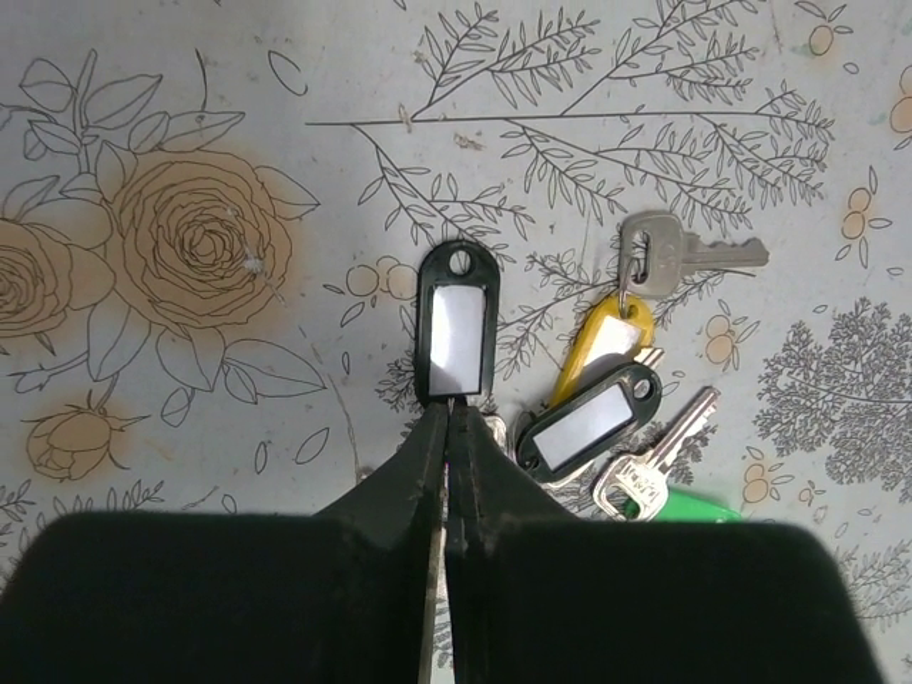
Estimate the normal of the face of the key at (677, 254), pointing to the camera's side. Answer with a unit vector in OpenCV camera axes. [0.28, 0.20, -0.94]
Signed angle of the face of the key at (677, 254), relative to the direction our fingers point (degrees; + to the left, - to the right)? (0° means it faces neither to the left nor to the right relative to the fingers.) -20
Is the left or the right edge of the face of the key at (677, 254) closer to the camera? the left edge
